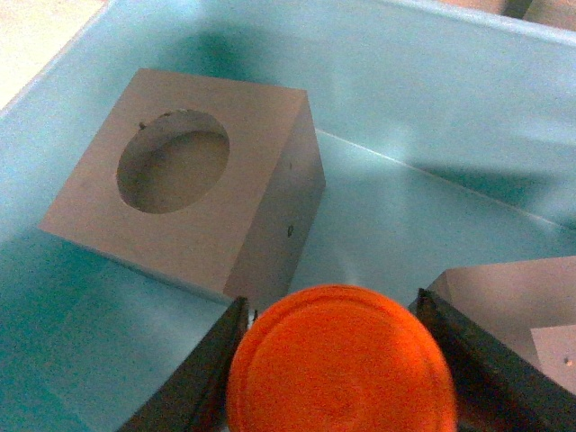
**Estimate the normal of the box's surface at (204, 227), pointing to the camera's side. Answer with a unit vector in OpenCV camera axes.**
[-0.17, -0.42, -0.89]

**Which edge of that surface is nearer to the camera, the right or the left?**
right

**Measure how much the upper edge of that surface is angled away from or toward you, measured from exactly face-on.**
25° away

